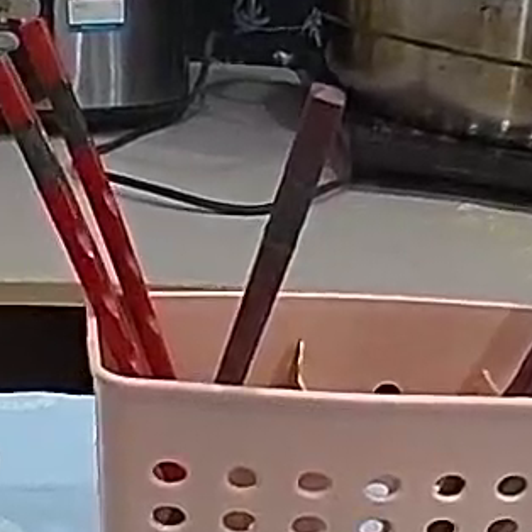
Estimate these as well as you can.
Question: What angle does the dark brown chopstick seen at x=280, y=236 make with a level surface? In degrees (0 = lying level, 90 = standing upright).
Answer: 69°.

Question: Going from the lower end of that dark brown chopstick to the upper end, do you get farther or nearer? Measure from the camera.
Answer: Nearer.

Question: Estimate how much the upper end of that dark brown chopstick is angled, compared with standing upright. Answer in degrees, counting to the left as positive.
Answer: -13

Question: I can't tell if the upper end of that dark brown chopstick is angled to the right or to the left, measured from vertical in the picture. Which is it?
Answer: To the right.

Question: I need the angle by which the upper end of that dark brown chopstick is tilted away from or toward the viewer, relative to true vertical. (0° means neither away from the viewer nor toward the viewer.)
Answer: Toward the viewer by 17°.

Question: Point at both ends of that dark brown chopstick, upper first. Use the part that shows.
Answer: x=331, y=85 and x=227, y=386

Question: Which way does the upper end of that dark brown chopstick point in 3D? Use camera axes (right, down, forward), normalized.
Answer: (0.27, -0.75, -0.60)

